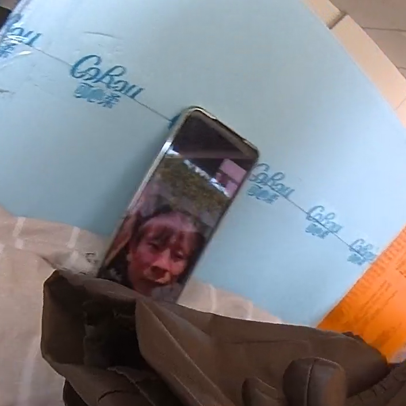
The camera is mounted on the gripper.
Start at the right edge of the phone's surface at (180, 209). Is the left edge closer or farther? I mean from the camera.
closer

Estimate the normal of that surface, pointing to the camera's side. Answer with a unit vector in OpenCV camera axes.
(0.44, 0.14, -0.89)

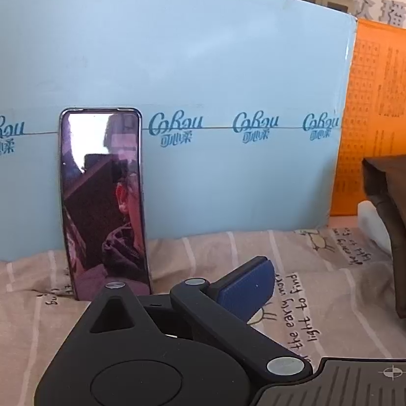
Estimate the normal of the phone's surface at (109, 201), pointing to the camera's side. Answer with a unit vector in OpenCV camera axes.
(0.25, 0.08, -0.97)

